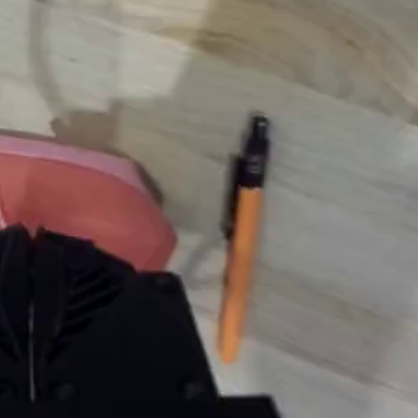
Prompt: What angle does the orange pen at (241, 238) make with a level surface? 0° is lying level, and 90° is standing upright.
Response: 1 degree.

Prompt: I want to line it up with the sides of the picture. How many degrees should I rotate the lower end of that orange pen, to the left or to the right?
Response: Turn it 7 degrees right.

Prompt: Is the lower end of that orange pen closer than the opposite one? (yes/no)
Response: No.

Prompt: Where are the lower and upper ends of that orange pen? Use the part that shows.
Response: (227, 362) and (255, 115)

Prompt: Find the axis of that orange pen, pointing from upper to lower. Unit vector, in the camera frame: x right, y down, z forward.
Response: x=-0.07, y=0.88, z=0.47

